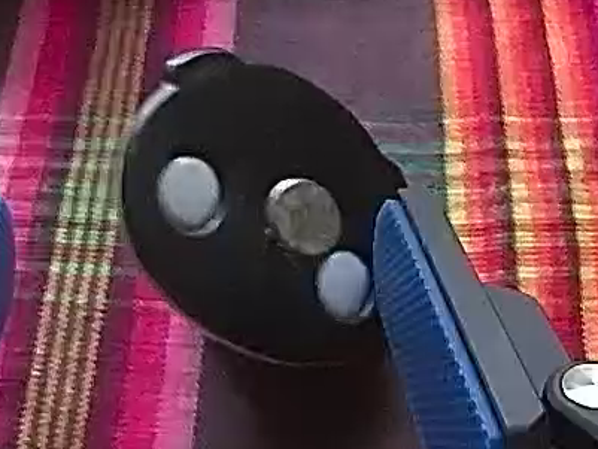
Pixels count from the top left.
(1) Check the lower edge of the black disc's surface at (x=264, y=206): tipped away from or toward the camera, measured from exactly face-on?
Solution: toward
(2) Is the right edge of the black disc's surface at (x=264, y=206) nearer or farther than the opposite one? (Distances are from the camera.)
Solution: farther
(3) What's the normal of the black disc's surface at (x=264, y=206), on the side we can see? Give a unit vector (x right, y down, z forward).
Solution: [0.37, -0.12, -0.92]
